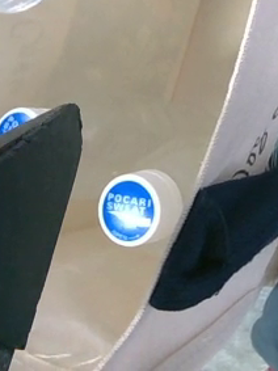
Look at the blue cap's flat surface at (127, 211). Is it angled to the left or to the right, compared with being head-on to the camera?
Left

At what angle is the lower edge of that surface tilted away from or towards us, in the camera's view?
Away by 6°

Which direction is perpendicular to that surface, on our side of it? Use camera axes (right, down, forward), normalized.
[-0.43, 0.05, -0.90]

